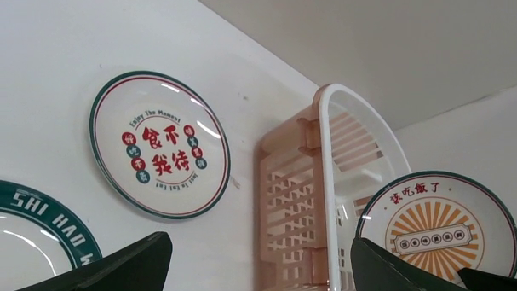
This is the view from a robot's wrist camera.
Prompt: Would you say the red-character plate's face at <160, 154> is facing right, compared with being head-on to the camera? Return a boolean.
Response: true

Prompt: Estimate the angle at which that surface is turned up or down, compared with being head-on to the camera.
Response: 22° up

